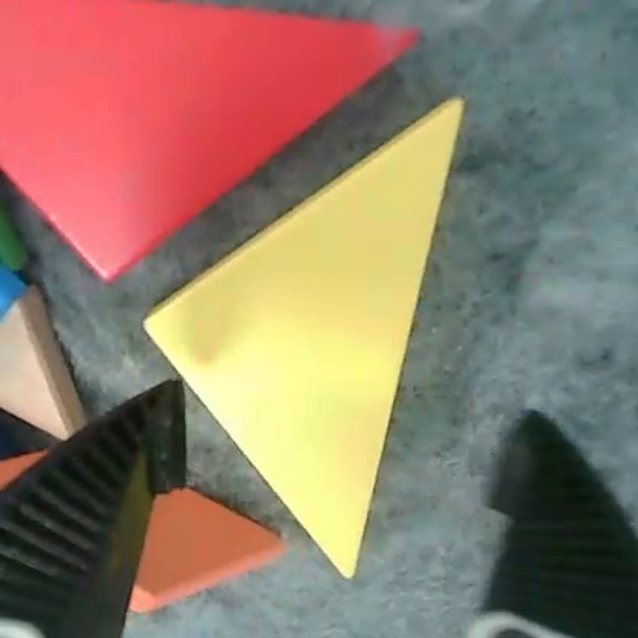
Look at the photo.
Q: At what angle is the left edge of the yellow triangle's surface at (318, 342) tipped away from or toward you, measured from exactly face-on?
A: Toward by 2 degrees
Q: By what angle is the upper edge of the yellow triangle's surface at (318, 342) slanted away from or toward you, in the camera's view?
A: Toward by 22 degrees
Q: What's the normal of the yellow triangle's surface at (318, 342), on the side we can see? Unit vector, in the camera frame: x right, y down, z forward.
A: (0.03, 0.34, -0.94)
